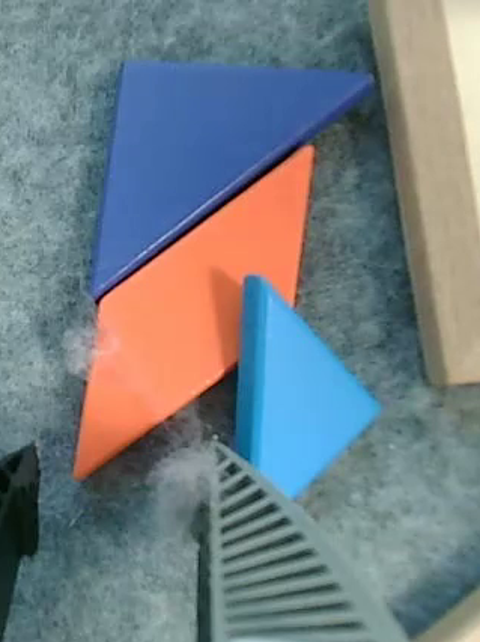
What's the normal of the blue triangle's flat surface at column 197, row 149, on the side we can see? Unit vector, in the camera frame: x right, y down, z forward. [0.07, -0.16, -0.98]
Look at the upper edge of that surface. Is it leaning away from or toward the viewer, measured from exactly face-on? away from the viewer
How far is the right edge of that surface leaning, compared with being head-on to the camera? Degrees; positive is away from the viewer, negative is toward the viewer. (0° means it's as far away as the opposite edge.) 0
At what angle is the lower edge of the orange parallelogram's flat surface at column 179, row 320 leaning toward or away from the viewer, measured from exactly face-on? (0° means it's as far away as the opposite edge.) 7° toward the viewer
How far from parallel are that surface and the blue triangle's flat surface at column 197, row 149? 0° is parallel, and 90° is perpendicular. 3°
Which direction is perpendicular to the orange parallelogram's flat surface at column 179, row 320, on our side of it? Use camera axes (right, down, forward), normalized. [0.11, -0.12, -0.99]
